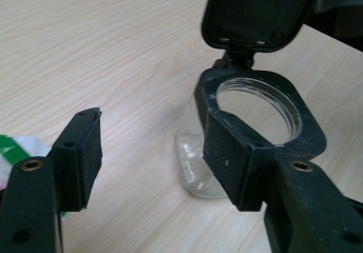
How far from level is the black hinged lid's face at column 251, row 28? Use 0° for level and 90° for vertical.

74 deg.

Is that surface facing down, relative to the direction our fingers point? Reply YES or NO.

YES

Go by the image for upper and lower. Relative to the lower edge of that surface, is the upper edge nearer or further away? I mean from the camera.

Nearer.

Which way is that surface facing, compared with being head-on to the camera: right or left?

Right.

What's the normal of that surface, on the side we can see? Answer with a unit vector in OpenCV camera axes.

(0.18, 0.62, -0.76)

